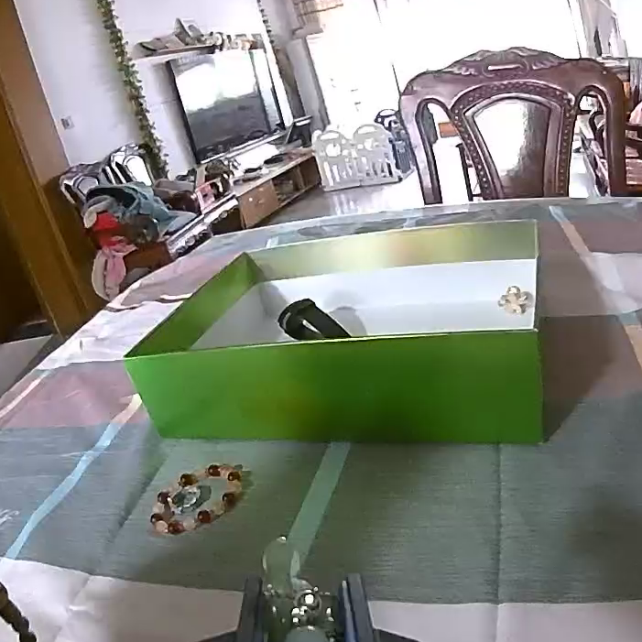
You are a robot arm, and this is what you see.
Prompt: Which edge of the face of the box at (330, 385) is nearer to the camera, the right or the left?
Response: the right edge

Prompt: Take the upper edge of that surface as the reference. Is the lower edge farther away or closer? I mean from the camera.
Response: farther away

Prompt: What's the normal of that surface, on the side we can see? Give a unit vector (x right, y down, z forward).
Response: x=-0.32, y=0.47, z=-0.83

